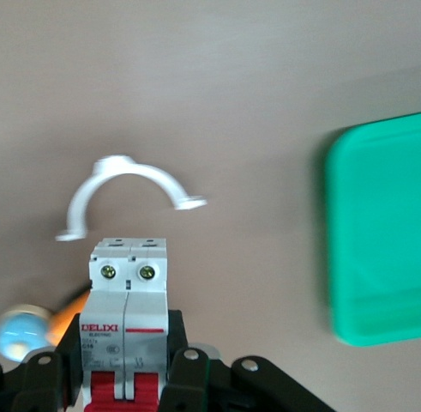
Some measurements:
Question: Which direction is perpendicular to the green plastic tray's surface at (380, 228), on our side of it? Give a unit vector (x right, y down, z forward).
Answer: (0.21, 0.30, -0.93)

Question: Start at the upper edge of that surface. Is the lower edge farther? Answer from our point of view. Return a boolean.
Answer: True

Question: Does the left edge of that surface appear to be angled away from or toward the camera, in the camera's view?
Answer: Toward

